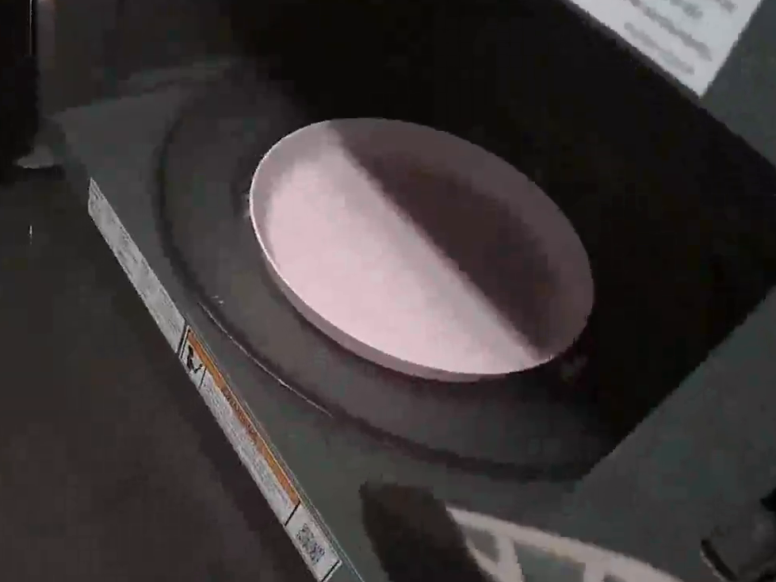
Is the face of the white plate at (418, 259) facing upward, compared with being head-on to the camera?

Yes.

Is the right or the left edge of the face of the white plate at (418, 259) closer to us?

The left edge.

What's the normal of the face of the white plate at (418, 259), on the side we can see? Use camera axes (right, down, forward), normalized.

(0.32, -0.65, -0.69)

